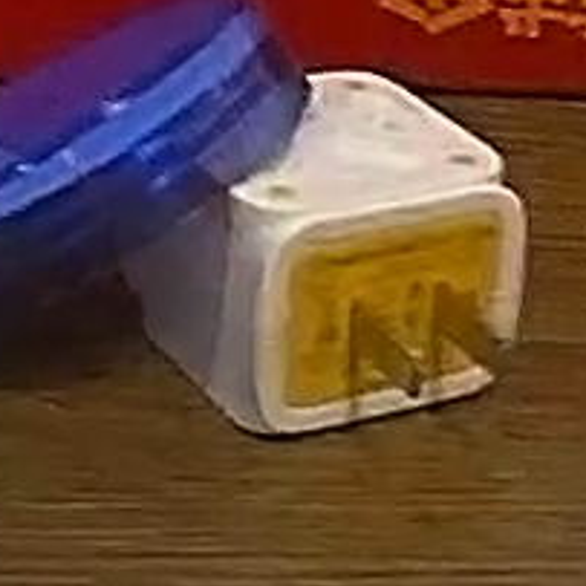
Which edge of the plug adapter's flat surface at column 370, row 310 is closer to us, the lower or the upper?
Upper
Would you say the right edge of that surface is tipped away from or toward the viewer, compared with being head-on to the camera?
Away
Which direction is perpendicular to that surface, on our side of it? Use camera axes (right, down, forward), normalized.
[0.48, 0.41, -0.77]
